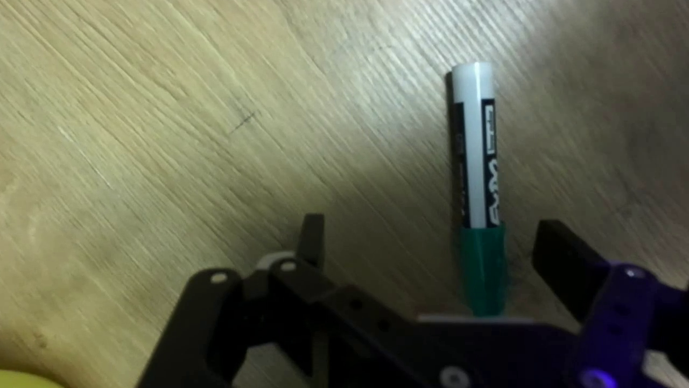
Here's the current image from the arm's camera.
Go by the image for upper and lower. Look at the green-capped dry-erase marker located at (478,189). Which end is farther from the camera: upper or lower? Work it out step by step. Ends: lower (487,316); upper (469,63)
Axis, upper to lower (right, down, forward): (0.12, 0.98, 0.15)
Result: the lower end
